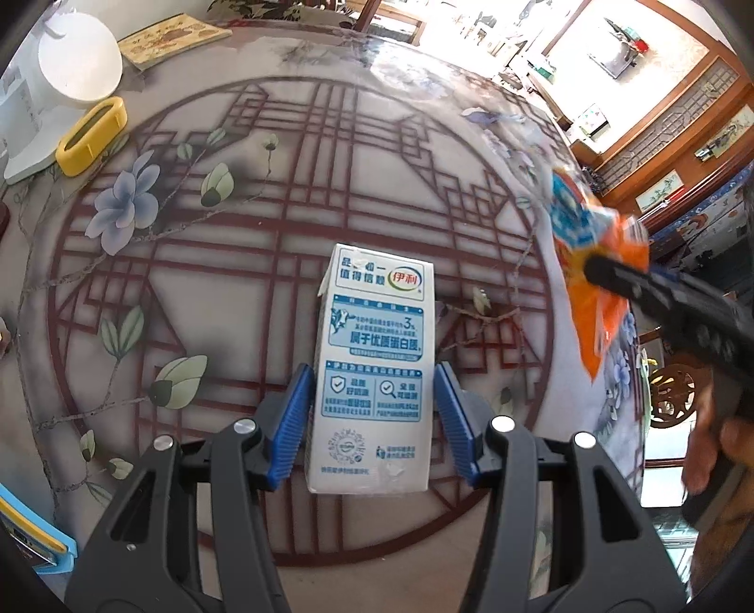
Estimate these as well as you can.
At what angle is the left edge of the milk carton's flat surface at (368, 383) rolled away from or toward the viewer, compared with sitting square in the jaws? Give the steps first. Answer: Normal (right, down, forward): (0.26, -0.34, -0.90)
Line between the fingertips: (1.00, 0.01, 0.02)
Result: 14 degrees toward
